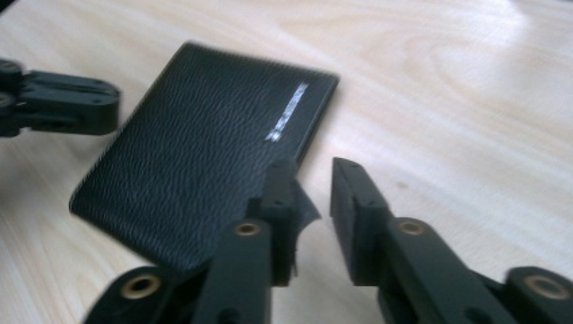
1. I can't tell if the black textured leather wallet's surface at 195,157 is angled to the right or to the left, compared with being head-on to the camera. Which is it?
Left
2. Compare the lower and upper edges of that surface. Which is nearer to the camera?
Lower
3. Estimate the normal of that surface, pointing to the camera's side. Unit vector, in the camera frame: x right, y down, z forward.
(-0.22, -0.38, -0.90)
